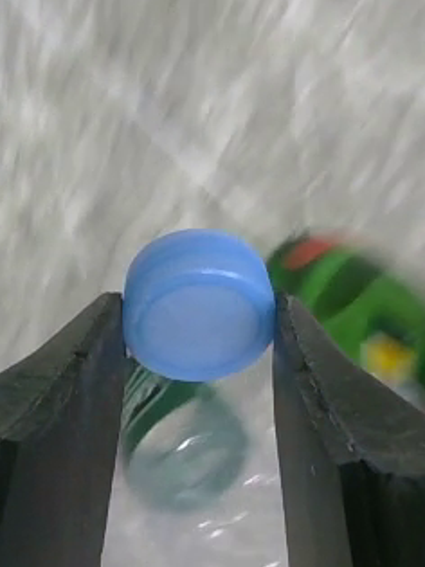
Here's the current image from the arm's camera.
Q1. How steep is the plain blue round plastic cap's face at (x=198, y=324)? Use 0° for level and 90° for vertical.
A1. 19°

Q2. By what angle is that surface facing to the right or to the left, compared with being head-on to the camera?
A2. Right by 7°

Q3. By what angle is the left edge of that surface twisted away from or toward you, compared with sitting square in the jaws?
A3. Toward by 8°

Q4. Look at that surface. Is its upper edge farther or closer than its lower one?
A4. Closer

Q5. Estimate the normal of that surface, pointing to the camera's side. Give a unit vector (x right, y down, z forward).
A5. [0.11, 0.56, -0.82]

